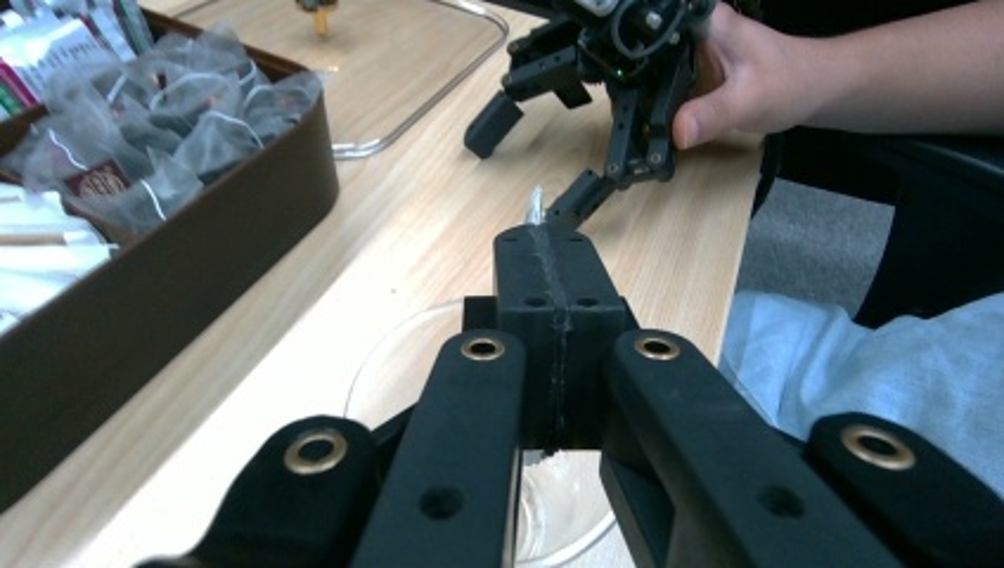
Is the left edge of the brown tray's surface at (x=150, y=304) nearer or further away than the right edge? nearer
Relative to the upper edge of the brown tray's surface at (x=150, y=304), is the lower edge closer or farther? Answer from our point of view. farther
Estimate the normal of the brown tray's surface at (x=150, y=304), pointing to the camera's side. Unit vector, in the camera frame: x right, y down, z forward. (0.89, 0.40, -0.22)
